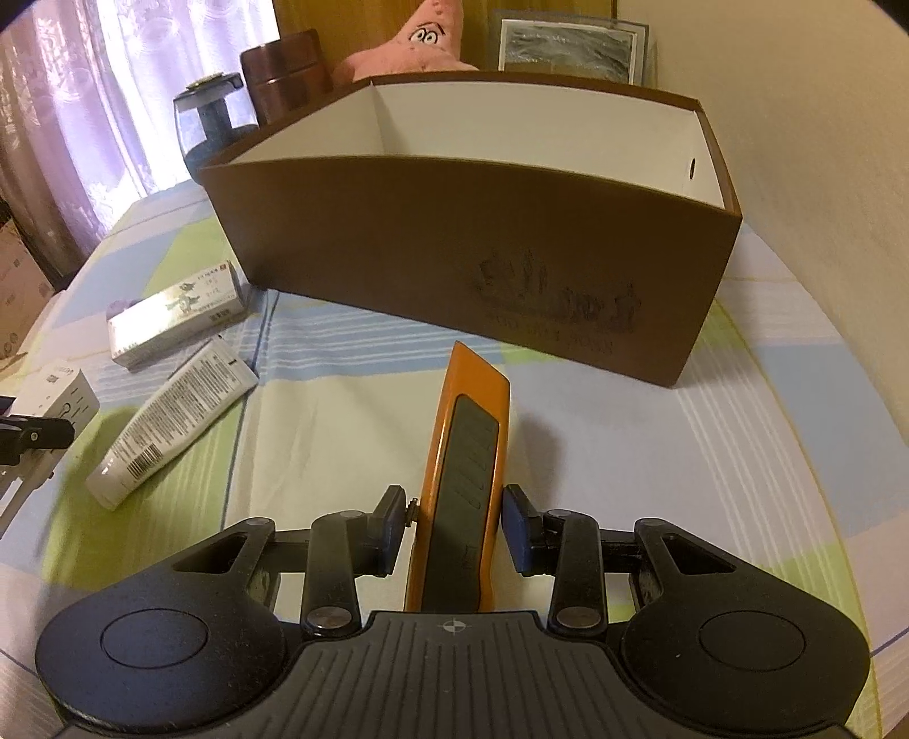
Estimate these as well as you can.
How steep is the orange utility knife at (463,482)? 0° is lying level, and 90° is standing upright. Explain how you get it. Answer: Ends: upper (491,347); lower (434,615)
Axis, lower to upper (right, down, forward): (0.20, -0.79, 0.57)
Up: (-0.08, -0.63, -0.77)
Result: 2 deg
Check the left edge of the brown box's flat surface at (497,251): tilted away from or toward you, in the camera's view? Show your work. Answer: Normal (right, down, forward): (-0.40, 0.74, -0.55)
Result: away
